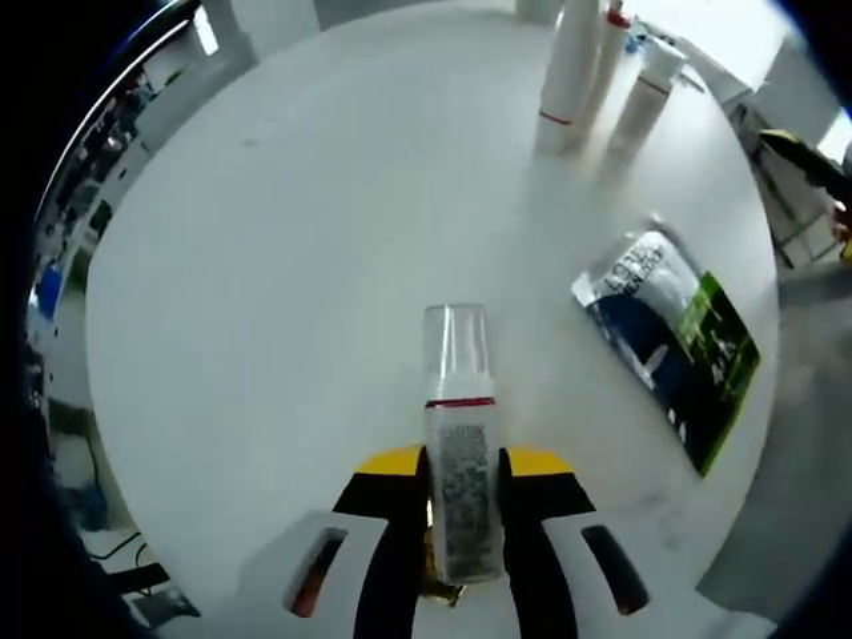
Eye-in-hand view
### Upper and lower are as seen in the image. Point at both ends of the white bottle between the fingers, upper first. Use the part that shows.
<455, 305> and <468, 583>

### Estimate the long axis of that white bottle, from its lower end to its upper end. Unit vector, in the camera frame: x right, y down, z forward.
x=0.00, y=-0.91, z=0.41

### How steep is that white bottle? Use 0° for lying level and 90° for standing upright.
6°

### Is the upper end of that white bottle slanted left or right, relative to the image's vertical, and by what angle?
left by 3°

